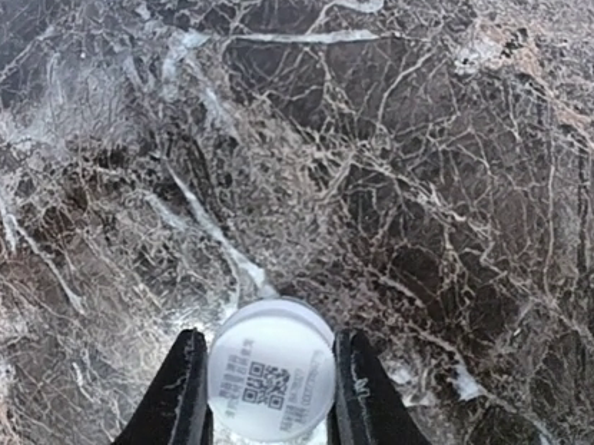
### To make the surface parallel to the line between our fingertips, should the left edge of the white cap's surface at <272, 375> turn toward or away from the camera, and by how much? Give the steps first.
Normal (right, down, forward): (-0.08, -0.08, -0.99)
Line between the fingertips: (1.00, -0.01, 0.05)
Result: turn it 8° toward the camera

